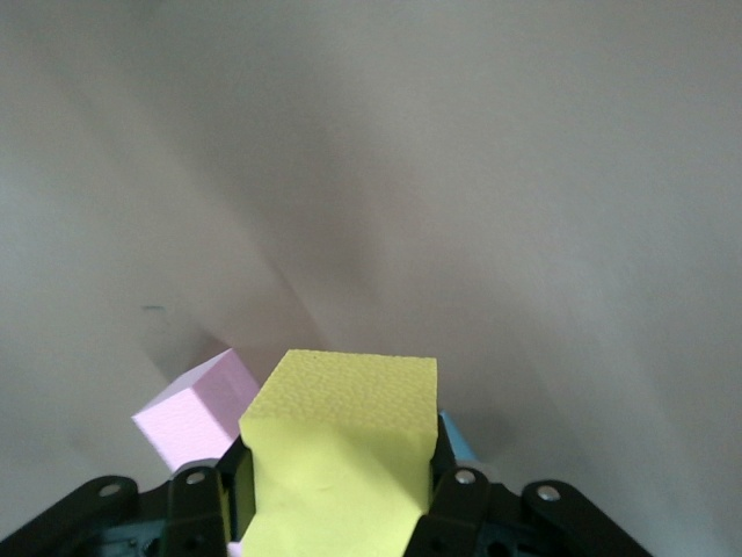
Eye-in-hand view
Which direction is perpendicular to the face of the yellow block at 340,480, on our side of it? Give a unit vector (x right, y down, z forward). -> x=-0.14, y=0.21, z=-0.97
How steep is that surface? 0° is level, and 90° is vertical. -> 6 deg
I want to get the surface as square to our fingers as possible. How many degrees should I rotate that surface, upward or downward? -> turn it 8 deg upward
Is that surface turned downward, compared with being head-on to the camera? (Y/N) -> Y
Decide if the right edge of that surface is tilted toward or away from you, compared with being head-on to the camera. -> toward me
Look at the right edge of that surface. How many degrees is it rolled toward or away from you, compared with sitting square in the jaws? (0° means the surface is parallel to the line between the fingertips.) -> 8 deg toward me
